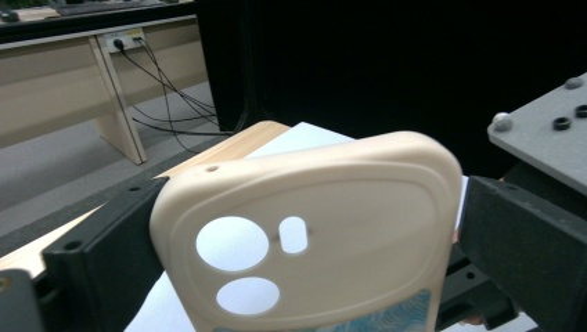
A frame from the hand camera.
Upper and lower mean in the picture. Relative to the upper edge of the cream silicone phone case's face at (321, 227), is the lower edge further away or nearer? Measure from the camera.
further away

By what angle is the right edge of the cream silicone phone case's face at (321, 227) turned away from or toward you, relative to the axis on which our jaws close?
6° away

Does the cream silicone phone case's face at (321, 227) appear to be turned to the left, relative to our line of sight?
no

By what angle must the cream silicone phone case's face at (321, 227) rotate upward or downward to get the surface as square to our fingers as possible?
turn it 4° up

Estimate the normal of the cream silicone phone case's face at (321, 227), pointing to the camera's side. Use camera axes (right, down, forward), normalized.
(0.10, 0.38, -0.92)

